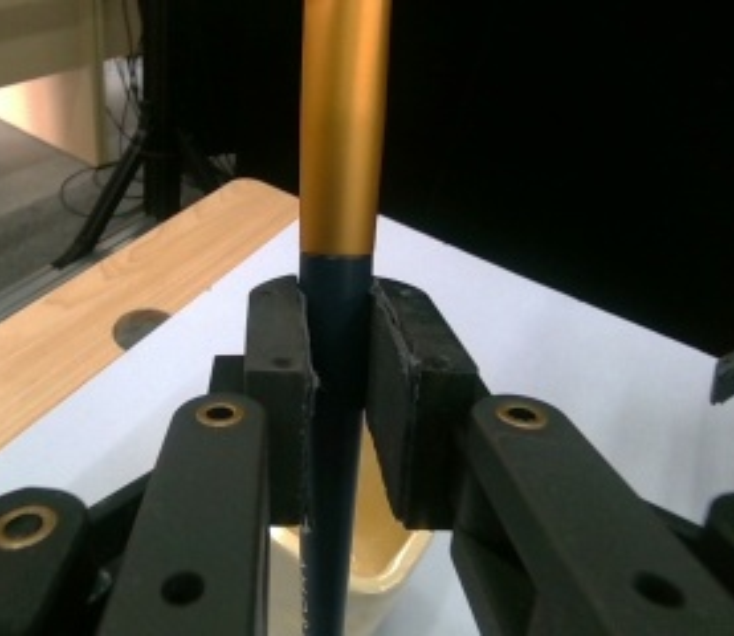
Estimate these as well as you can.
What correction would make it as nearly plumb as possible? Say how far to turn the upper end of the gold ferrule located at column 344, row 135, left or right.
turn it right by 9°
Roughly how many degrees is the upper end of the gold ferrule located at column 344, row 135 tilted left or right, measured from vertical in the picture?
right by 2°
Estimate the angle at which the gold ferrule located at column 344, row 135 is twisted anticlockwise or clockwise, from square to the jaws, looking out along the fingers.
0°
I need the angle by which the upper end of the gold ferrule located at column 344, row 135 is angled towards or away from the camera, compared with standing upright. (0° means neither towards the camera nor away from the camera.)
away from the camera by 20°
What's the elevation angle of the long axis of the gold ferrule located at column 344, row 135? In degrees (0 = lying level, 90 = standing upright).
69°
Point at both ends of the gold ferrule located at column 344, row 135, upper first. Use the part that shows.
column 349, row 0 and column 339, row 255
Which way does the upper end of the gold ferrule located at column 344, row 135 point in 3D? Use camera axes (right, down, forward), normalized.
x=0.05, y=-0.94, z=-0.35
